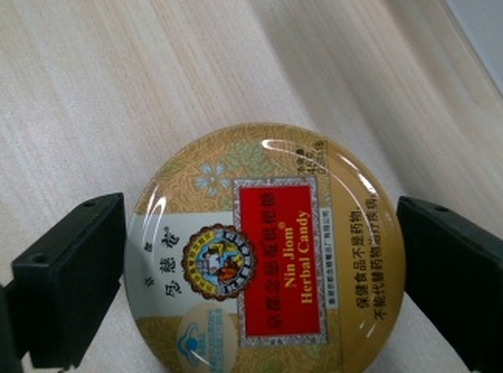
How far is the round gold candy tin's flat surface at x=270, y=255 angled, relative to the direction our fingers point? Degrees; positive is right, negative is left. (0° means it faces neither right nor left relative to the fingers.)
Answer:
1
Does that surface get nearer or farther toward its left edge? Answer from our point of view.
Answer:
Nearer.
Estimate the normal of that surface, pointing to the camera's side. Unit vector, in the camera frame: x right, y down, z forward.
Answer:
[0.10, -0.12, -0.99]
